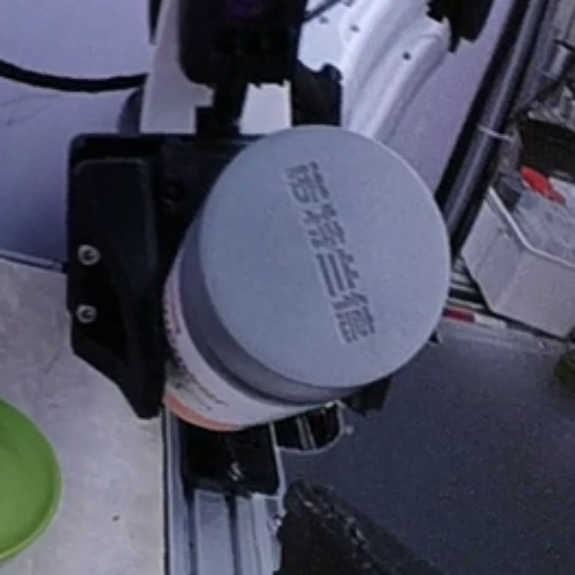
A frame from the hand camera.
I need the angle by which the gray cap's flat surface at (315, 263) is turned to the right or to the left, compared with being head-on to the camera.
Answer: to the right by 16 degrees
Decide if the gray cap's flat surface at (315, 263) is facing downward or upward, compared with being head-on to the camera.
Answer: upward
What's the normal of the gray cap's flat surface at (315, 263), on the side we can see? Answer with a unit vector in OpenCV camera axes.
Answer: [0.23, -0.26, -0.94]
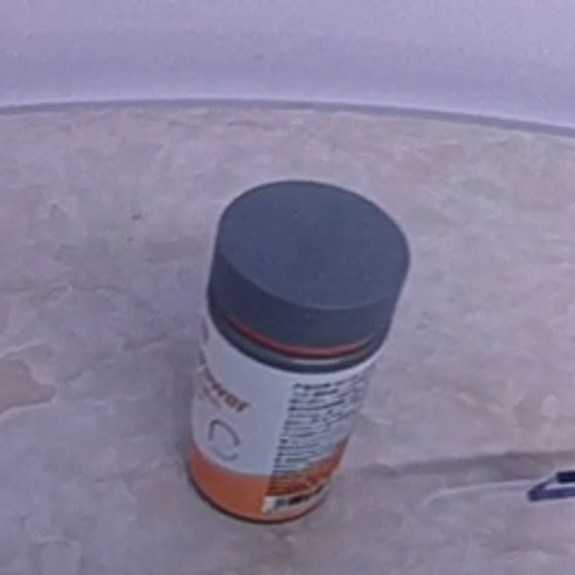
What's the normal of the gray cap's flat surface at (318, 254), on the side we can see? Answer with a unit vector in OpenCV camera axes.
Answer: [0.16, -0.70, -0.70]
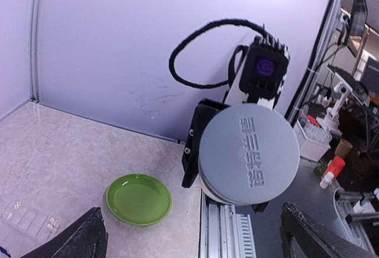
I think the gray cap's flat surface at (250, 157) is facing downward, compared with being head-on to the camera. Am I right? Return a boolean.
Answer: false
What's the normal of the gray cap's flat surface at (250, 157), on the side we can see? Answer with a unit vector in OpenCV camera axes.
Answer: [-0.06, -0.29, -0.96]
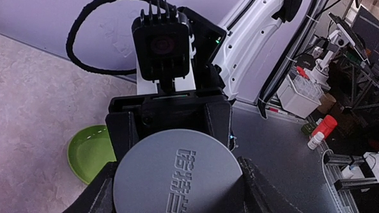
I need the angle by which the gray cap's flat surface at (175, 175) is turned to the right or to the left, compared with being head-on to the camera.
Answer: to the right by 2 degrees
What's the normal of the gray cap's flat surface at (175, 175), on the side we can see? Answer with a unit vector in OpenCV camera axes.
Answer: [0.10, -0.21, -0.97]
